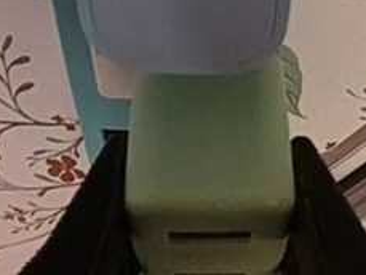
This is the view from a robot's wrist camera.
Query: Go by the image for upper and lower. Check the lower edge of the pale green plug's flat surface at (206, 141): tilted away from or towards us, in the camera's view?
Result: Towards us.
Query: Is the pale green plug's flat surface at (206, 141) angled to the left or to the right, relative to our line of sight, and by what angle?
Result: 2 degrees to the left.
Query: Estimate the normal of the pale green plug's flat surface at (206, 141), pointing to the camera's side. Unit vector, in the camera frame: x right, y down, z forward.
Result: (-0.06, -0.45, -0.89)
